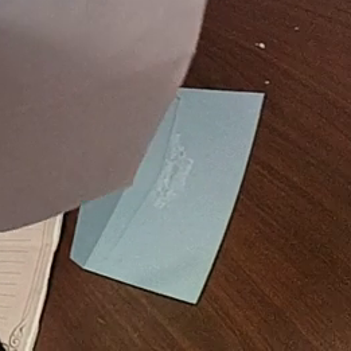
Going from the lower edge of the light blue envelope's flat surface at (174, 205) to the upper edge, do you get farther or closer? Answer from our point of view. Farther.
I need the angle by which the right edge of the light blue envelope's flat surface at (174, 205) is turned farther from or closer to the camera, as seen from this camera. 11° closer to the camera.
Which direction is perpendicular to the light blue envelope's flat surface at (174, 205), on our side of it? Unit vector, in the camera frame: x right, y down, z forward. [-0.18, -0.53, -0.83]
